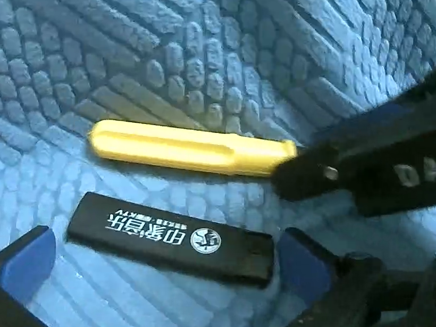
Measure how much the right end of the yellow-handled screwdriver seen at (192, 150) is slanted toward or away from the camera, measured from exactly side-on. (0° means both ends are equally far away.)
4° away

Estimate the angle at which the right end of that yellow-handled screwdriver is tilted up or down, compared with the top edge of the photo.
7° down

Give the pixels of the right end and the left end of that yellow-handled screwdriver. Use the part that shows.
(296, 163) and (88, 136)

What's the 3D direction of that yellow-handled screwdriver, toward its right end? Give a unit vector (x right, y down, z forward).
[0.98, 0.13, 0.13]

